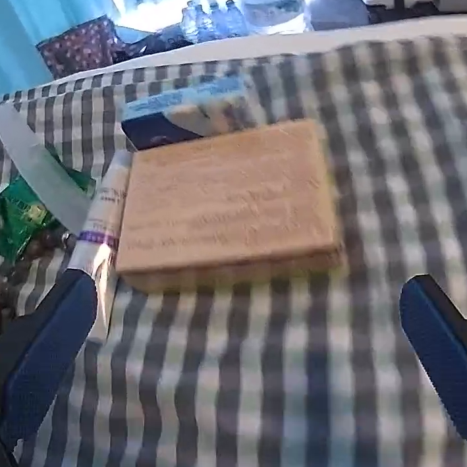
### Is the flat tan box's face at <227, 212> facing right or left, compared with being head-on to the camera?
left

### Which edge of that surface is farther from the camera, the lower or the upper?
upper

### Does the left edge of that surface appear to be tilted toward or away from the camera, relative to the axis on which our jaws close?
away

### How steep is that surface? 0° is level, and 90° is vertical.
5°

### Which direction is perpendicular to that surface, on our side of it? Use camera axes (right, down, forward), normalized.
(-0.25, -0.45, -0.86)

